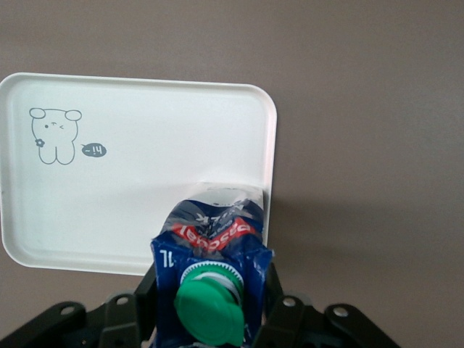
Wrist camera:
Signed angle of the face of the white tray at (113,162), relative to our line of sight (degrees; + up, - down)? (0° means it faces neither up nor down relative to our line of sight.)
-6
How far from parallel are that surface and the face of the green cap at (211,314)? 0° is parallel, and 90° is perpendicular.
12 degrees
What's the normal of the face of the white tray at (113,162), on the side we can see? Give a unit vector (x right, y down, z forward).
x=-0.03, y=0.13, z=-0.99
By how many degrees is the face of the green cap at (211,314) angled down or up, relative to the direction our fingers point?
down by 2 degrees
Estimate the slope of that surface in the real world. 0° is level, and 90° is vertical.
12 degrees
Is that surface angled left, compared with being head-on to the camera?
yes
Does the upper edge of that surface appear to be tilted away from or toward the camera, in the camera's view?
toward
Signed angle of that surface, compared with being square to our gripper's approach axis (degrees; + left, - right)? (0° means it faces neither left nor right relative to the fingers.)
13
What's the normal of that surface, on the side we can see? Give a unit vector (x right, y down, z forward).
x=-0.23, y=0.14, z=-0.96
